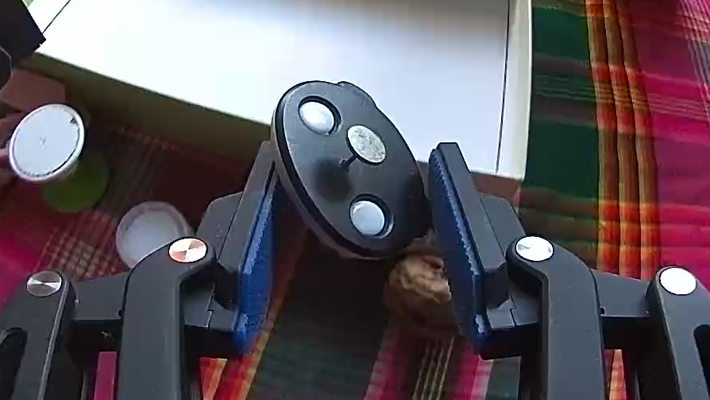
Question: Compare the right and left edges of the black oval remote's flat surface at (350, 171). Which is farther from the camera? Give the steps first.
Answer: Normal (right, down, forward): x=0.49, y=-0.36, z=-0.79
Result: right

